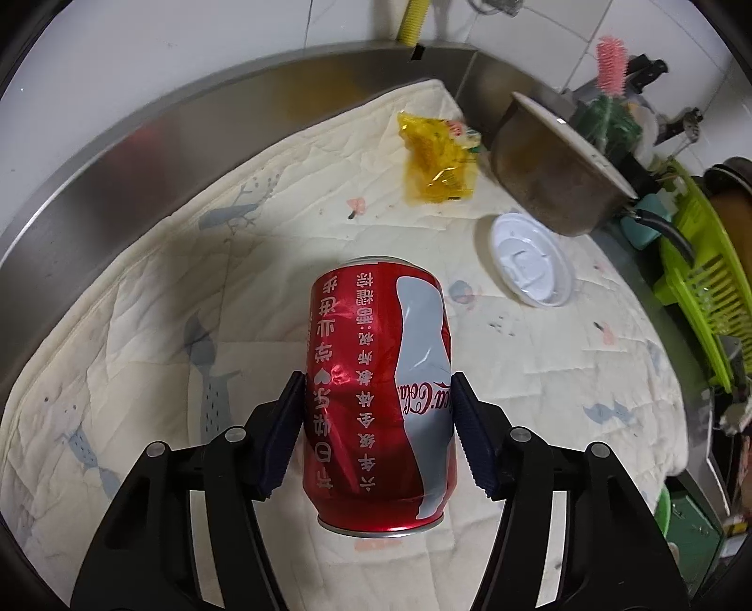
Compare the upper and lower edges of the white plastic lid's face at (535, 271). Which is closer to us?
the lower edge
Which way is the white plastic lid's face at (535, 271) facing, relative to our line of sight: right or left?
right
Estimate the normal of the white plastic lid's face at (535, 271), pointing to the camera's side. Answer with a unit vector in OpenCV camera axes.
(0.19, -0.44, -0.88)
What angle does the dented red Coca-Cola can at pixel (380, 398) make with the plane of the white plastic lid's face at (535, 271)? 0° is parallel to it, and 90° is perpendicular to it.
5°
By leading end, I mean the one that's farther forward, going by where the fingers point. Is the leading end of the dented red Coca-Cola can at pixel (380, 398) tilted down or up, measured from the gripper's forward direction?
up
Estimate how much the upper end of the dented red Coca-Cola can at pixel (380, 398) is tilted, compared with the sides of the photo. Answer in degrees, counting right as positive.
0
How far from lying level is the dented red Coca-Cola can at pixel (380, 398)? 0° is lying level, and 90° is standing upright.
6°
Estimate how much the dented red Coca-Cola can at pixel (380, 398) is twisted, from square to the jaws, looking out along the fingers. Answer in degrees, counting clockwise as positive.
0
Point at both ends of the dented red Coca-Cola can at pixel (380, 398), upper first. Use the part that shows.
(380, 255) and (379, 537)
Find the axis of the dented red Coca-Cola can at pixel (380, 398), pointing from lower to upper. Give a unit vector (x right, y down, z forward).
(0.01, -0.93, 0.36)
